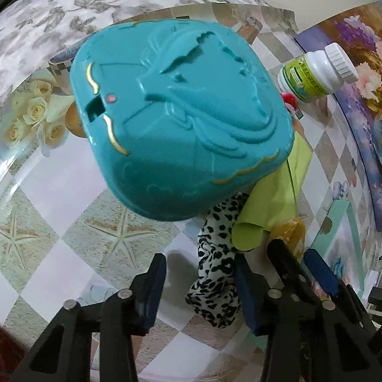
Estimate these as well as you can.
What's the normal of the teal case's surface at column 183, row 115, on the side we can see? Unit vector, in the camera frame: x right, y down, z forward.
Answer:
(0.33, 0.00, -0.94)
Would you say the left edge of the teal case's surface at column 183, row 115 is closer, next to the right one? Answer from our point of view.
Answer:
yes
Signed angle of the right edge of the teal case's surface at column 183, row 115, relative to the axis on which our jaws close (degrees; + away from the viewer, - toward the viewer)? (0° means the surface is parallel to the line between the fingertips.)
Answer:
20
